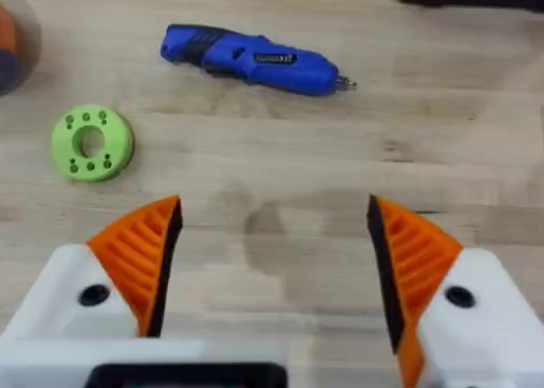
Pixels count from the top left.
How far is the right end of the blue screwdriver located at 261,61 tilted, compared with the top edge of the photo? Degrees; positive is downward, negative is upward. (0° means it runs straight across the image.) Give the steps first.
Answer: Ends: right 355,86; left 162,36
Result: 14
